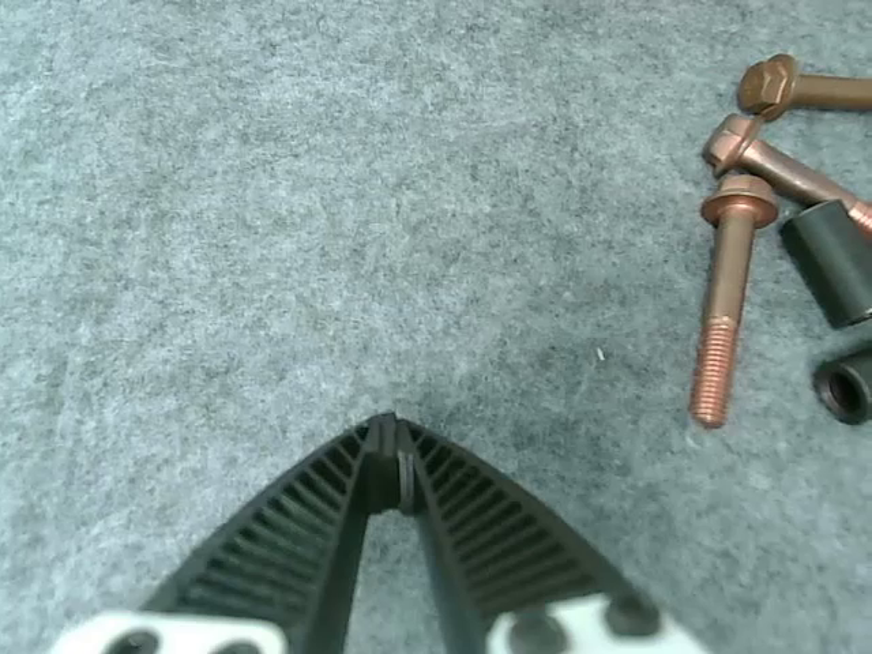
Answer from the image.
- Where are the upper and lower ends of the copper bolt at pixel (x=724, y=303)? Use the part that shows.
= (x=744, y=175) and (x=705, y=427)
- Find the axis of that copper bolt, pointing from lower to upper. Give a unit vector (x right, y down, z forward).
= x=0.27, y=-0.92, z=0.29
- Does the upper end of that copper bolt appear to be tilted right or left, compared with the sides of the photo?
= right
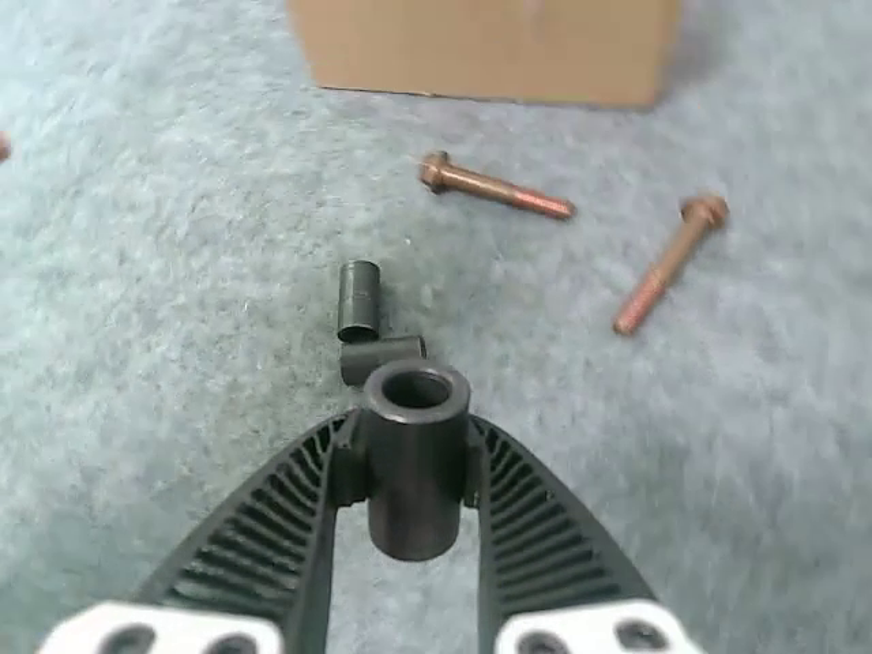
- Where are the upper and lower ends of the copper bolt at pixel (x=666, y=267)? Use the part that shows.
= (x=717, y=195) and (x=619, y=334)
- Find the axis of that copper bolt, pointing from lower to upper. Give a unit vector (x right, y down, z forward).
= x=0.61, y=-0.76, z=0.22
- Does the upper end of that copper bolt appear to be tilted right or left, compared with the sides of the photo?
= right
